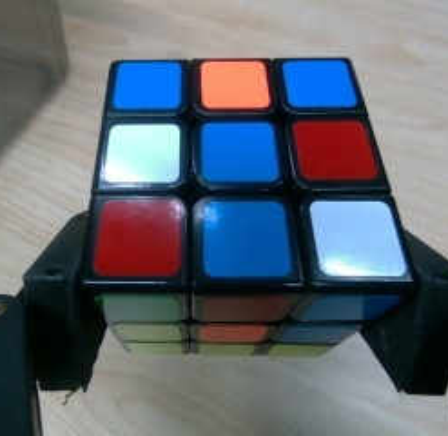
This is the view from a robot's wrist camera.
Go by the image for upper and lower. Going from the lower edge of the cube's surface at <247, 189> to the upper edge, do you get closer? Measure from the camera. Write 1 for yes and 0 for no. 0
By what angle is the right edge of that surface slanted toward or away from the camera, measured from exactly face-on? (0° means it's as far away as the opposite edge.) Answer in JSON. {"direction": "away", "degrees": 7}
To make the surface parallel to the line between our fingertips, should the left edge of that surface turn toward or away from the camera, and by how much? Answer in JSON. {"turn": "toward", "degrees": 2}
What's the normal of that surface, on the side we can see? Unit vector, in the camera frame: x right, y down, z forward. (0.06, -0.47, -0.88)
